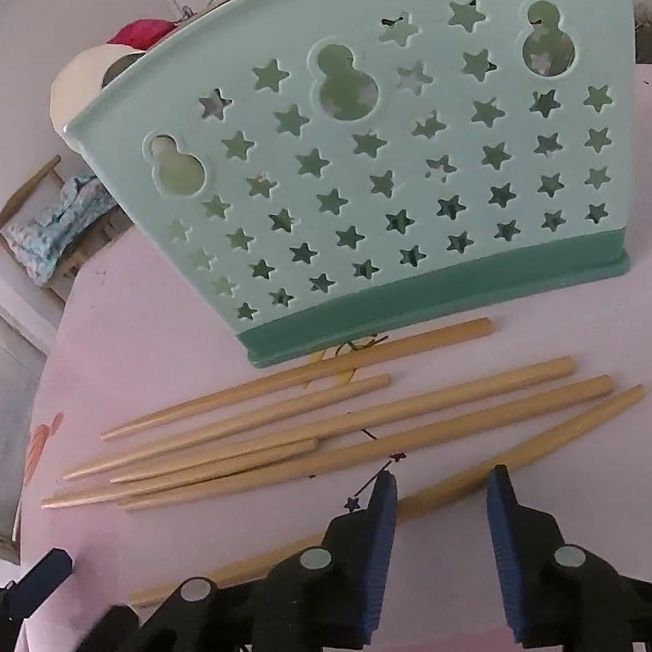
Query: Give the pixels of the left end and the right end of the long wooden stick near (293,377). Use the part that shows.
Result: (101,437) and (492,325)
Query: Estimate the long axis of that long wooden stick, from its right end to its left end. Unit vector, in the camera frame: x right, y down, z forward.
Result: [-0.89, 0.27, 0.36]
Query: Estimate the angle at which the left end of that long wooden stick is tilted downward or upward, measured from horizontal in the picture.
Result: Down by 16 degrees
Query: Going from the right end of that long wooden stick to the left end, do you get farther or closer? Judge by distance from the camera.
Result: Farther
